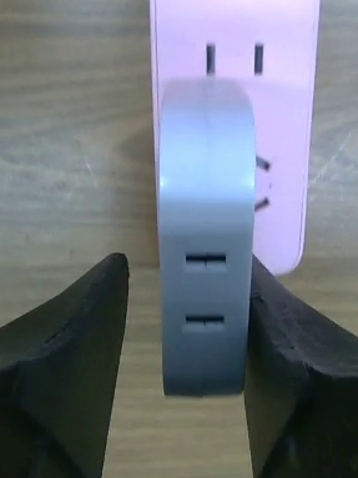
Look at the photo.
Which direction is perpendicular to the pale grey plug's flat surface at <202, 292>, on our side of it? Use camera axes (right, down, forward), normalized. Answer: x=0.01, y=0.45, z=-0.89
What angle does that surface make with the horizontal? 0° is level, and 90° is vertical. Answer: 3 degrees.
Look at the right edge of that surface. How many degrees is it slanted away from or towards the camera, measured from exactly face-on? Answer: 4 degrees away.
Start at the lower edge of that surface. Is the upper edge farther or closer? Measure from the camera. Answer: Closer.
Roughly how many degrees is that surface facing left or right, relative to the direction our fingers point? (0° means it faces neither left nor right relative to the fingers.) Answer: 3 degrees right.
